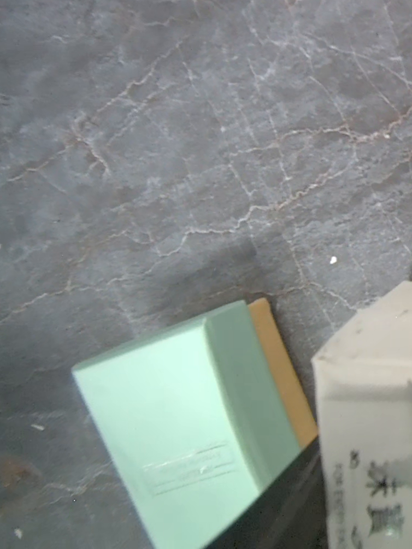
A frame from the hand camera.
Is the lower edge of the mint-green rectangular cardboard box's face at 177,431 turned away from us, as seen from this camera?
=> Yes.
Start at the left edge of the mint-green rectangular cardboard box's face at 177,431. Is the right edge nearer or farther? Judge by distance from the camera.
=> Nearer.
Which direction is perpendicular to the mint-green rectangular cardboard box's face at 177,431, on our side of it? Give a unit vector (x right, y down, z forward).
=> [-0.69, 0.24, -0.68]
